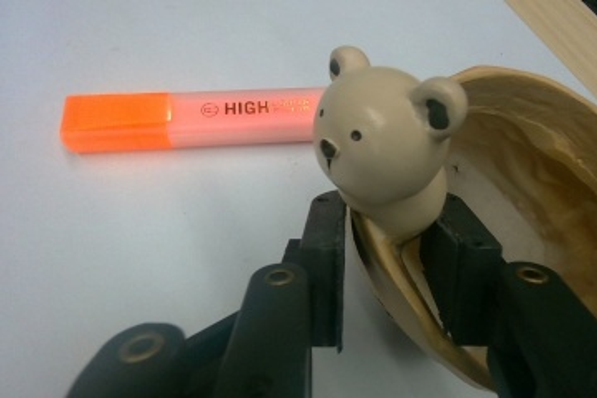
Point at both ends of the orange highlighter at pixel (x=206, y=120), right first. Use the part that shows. (x=324, y=116) and (x=58, y=125)
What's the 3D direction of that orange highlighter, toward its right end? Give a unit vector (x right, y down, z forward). (0.99, -0.08, 0.07)
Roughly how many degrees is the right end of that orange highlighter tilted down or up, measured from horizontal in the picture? 2° up
